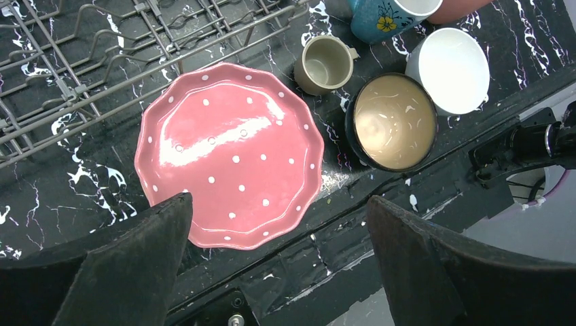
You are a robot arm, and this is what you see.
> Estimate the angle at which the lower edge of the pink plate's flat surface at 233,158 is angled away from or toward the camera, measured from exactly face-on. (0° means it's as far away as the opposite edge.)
7 degrees toward
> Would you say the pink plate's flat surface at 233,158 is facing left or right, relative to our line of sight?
Right
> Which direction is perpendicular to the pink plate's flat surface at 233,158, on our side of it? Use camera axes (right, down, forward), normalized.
(0.33, -0.10, -0.94)
